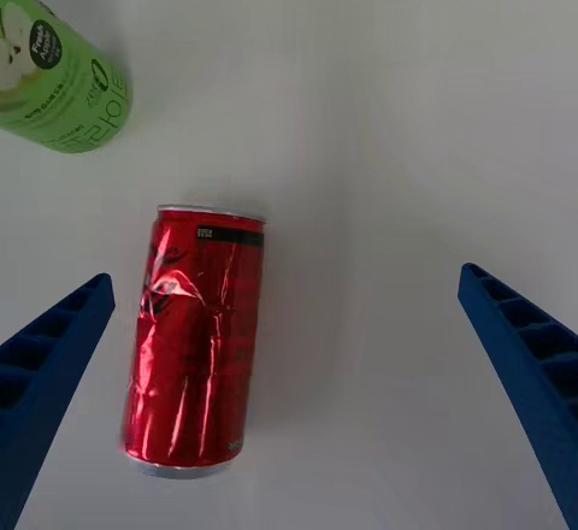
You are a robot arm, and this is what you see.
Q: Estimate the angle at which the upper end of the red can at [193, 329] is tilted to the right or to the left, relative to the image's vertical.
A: Right by 7°.
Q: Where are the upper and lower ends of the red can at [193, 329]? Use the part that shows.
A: [209, 208] and [175, 475]
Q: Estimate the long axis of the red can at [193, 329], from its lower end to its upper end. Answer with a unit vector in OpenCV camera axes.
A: [0.09, -1.00, 0.02]
